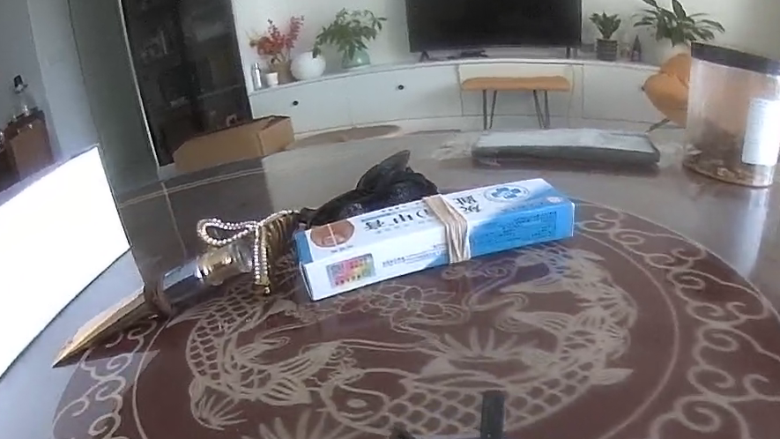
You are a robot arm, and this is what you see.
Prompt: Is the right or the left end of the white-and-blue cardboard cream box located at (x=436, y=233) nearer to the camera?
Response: left

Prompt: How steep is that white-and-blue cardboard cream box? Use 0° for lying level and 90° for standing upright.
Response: 2 deg

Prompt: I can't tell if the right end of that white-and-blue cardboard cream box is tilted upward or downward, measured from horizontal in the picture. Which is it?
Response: up

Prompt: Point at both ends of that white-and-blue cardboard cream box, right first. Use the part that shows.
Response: (x=574, y=204) and (x=301, y=273)

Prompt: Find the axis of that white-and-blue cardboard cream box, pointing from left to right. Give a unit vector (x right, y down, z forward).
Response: [0.95, -0.25, 0.17]

